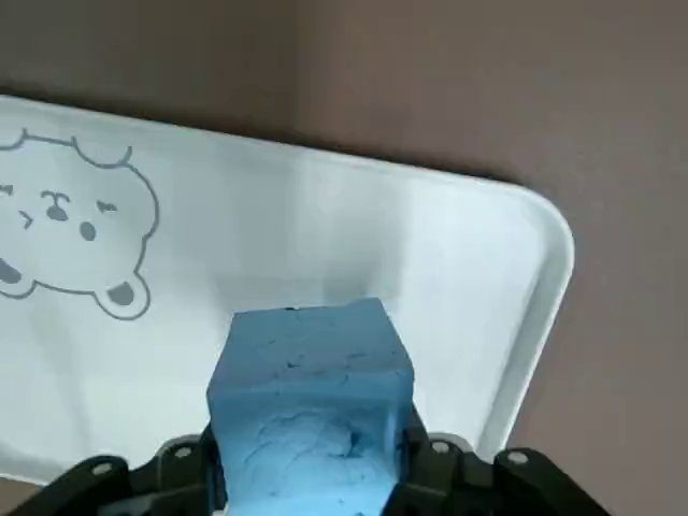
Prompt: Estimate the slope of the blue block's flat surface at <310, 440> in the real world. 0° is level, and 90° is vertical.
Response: 17 degrees.

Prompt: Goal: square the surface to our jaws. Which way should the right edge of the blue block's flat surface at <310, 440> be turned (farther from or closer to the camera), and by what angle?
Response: Turn it closer to the camera by 7 degrees.

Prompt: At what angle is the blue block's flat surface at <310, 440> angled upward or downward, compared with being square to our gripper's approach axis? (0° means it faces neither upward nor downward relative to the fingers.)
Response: Down by 1 degree.

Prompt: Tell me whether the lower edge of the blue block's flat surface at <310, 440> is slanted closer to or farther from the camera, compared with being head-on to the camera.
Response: Farther.

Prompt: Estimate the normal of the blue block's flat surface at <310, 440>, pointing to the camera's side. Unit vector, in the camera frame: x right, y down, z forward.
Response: (0.11, 0.12, -0.99)

